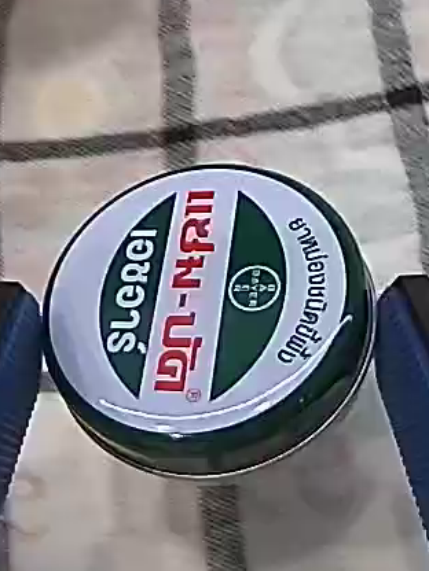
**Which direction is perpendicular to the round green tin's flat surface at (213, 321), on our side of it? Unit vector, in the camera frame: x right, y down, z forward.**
[-0.16, -0.54, -0.83]

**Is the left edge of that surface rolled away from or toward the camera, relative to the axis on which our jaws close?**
away

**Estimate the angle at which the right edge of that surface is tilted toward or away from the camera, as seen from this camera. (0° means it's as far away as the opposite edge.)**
11 degrees toward

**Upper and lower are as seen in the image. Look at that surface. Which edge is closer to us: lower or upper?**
lower

